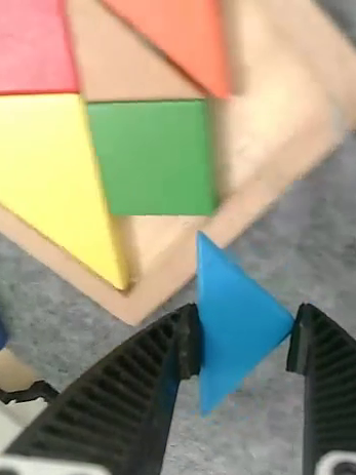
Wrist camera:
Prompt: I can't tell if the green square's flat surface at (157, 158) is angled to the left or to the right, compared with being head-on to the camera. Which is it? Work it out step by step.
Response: Normal (right, down, forward): (-0.22, 0.48, -0.85)
Result: left

